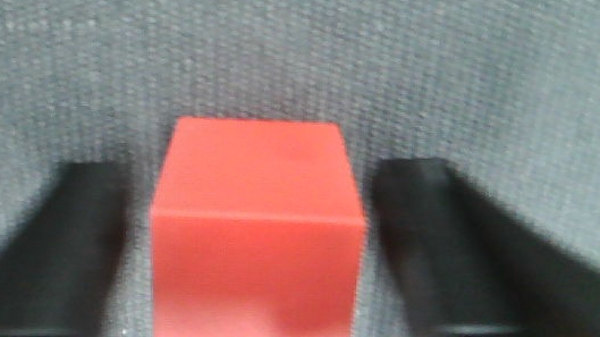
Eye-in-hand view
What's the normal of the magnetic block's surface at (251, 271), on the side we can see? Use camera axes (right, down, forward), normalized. x=0.05, y=0.54, z=-0.84
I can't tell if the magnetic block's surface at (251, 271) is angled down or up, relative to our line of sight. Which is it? down
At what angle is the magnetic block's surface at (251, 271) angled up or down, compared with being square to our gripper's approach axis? up by 1 degree
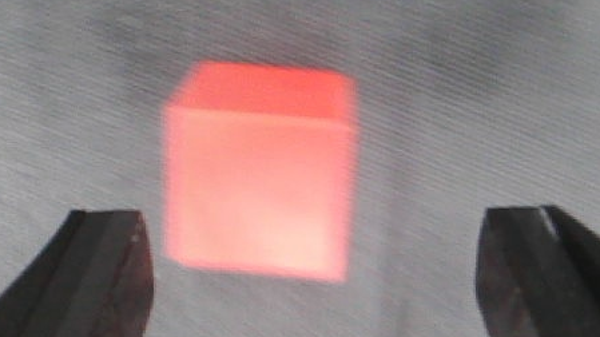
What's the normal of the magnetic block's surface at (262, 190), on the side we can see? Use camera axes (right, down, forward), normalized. x=-0.10, y=0.38, z=-0.92
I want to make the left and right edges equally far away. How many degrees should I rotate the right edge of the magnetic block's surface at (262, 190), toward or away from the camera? turn it away from the camera by 9 degrees
